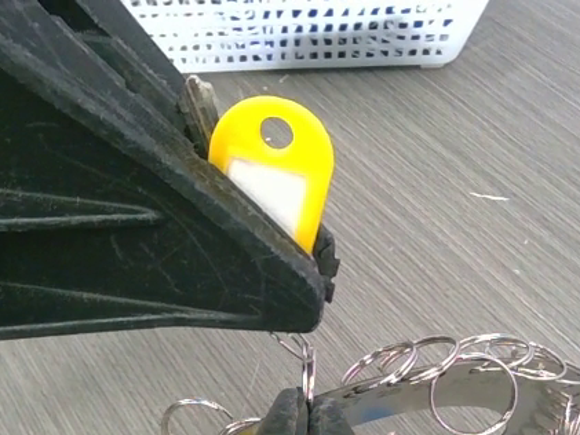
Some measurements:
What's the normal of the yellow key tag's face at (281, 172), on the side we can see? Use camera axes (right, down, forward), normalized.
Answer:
x=-0.17, y=0.46, z=-0.87
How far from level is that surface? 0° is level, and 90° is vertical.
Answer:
69 degrees.
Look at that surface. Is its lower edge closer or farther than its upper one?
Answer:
Farther.
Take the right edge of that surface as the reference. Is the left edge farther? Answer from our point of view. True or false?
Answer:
True.
